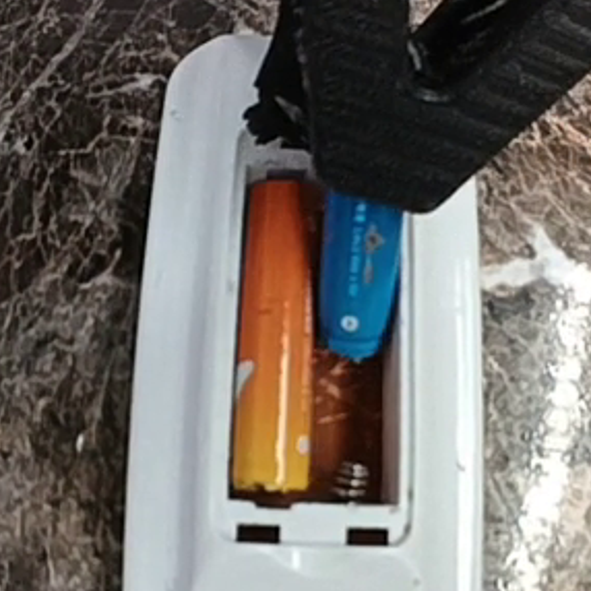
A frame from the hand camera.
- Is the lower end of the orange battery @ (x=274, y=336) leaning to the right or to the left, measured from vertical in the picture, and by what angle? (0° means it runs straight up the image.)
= 2° left.
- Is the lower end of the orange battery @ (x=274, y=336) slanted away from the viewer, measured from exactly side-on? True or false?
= False.
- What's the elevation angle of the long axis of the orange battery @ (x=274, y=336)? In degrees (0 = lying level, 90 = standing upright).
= 0°.
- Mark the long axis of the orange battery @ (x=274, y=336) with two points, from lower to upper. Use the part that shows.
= (x=268, y=492) and (x=281, y=180)
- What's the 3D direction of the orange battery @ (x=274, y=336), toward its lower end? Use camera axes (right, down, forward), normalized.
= x=-0.04, y=0.95, z=-0.31
